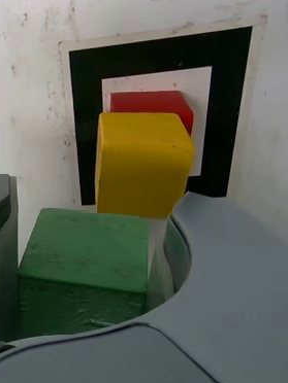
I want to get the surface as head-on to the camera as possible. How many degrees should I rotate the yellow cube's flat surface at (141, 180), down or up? Turn it 32 degrees up.
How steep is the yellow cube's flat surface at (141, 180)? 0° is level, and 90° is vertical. 5 degrees.
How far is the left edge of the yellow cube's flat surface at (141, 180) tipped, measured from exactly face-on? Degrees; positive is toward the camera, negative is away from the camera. 4
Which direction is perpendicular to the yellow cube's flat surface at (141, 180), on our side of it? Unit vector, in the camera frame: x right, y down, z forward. (0.06, 0.55, -0.83)
